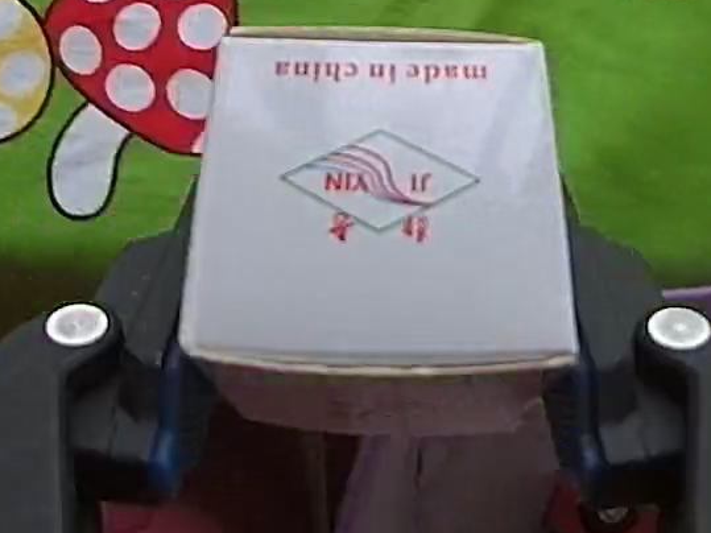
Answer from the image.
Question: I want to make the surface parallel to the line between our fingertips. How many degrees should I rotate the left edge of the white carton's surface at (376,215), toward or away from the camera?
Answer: 0°

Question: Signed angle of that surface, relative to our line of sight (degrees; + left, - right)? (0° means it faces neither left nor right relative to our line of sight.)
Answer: 1

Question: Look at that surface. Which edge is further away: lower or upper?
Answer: upper

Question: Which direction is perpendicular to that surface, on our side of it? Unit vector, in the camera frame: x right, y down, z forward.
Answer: x=-0.03, y=-0.31, z=-0.95

